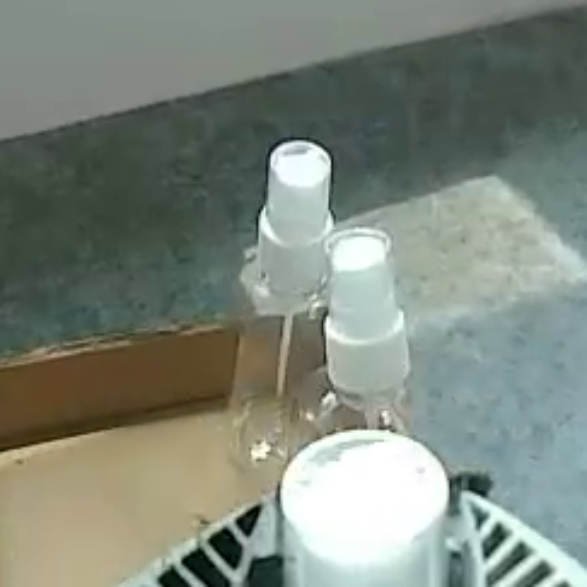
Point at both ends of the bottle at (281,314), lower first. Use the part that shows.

(252,484) and (310,141)

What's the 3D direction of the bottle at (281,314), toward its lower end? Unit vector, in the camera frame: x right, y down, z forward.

[-0.12, 0.66, 0.74]

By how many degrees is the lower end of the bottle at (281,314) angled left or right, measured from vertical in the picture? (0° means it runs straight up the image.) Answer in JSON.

{"direction": "left", "degrees": 10}

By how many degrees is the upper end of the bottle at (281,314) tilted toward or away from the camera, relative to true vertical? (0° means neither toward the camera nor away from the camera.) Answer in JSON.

{"direction": "toward", "degrees": 3}

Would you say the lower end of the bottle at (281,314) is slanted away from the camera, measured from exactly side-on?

Yep

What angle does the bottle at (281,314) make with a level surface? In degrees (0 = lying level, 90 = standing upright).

86°

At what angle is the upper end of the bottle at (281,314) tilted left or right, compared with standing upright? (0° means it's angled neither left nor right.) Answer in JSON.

{"direction": "right", "degrees": 2}

